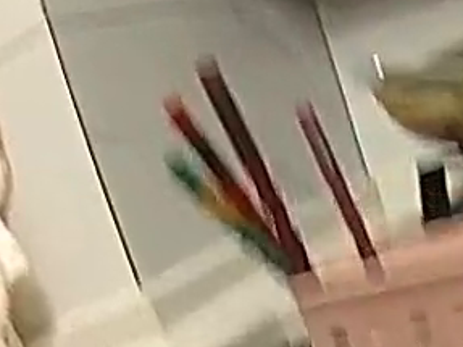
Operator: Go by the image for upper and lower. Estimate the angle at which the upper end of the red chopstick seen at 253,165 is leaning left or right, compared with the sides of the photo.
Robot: 25 degrees left.
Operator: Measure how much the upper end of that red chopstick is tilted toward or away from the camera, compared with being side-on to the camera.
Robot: 1 degree away.
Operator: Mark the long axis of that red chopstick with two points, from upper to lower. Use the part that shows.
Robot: 203,58 and 305,273
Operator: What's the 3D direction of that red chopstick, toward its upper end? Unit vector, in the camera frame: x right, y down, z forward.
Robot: x=-0.44, y=-0.90, z=0.02
